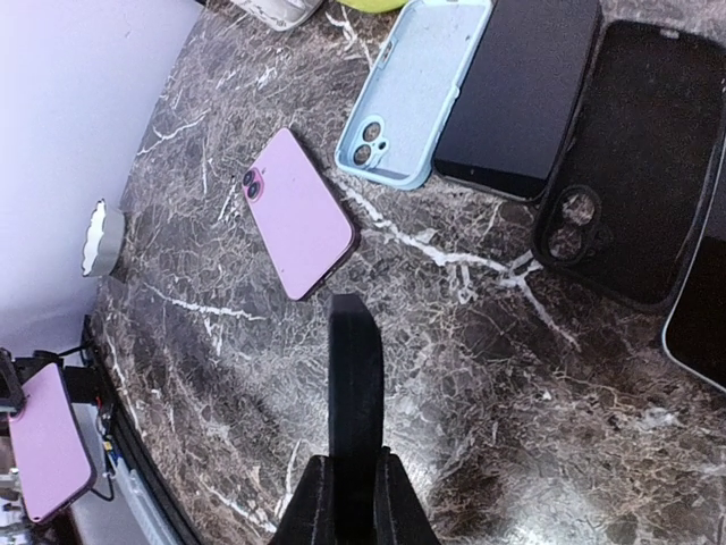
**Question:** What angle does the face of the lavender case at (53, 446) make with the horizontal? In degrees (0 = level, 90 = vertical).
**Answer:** 48°

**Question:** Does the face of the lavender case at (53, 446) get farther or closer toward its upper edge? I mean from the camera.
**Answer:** farther

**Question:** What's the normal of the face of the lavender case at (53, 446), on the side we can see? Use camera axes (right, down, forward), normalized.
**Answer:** (-0.06, -0.78, -0.63)

